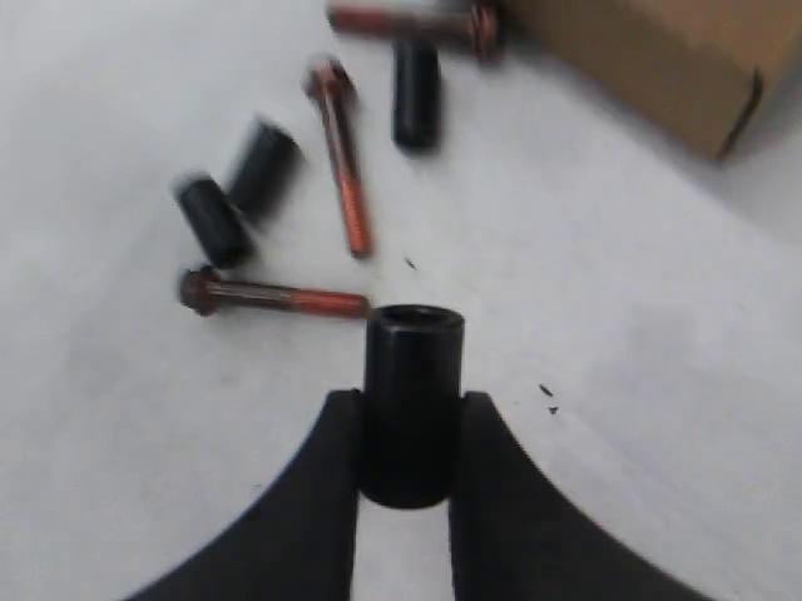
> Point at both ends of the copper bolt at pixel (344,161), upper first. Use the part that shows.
(322,59) and (364,257)
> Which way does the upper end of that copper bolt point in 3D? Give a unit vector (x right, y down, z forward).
(-0.21, -0.96, 0.20)
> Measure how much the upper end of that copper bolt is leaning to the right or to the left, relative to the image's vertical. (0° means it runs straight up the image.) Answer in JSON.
{"direction": "left", "degrees": 12}
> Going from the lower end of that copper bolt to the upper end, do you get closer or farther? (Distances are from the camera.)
Farther.
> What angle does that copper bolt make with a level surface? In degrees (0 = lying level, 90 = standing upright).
4 degrees.
